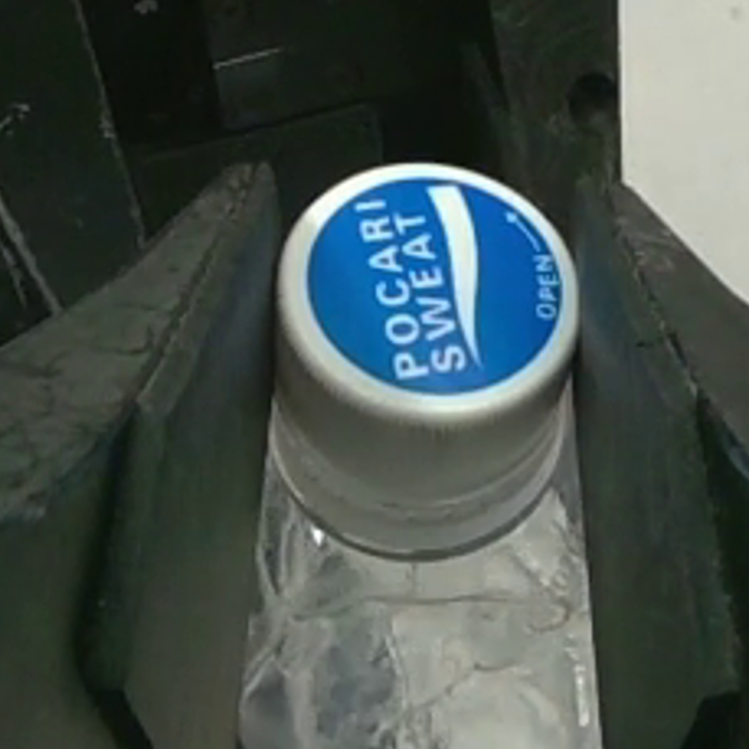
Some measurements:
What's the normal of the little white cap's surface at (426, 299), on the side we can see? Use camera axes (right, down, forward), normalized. [0.00, -0.35, -0.94]
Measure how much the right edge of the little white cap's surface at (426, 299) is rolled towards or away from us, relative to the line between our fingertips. away by 2 deg
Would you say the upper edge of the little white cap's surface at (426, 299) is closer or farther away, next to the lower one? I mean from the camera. farther away
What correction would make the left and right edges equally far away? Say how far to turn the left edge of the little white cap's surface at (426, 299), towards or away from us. turn it away from us by 2 deg
